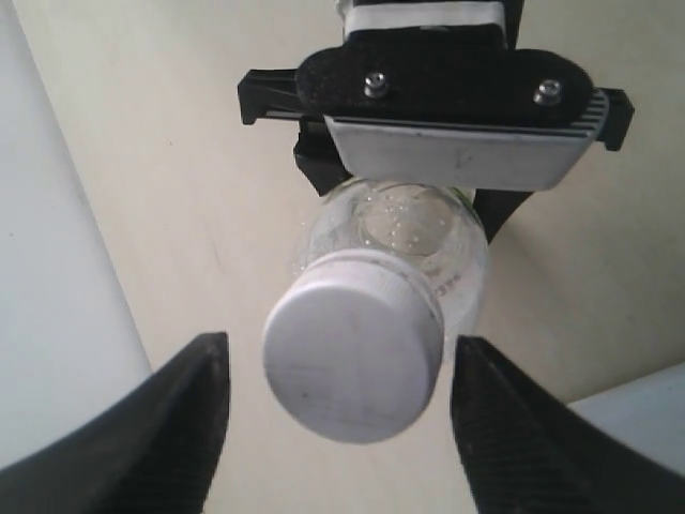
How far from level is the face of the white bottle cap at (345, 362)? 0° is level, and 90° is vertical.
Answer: 18 degrees
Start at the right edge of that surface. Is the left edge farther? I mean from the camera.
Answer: yes
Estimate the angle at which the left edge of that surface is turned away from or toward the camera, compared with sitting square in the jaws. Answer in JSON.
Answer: {"direction": "away", "degrees": 18}
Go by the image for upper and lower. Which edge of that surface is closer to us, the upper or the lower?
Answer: the upper edge
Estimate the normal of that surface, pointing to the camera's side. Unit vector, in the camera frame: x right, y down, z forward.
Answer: (-0.31, 0.23, -0.92)
